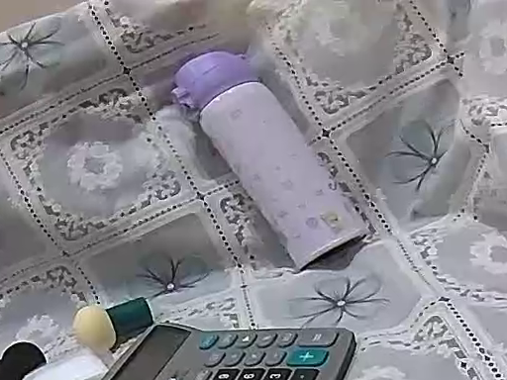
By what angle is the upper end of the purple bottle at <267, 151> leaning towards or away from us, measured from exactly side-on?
away by 17°
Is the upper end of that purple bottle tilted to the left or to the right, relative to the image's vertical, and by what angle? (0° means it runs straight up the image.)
left by 33°
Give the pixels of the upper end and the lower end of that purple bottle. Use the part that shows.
<200, 53> and <329, 253>
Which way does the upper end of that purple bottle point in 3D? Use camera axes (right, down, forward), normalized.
(-0.47, -0.85, 0.24)
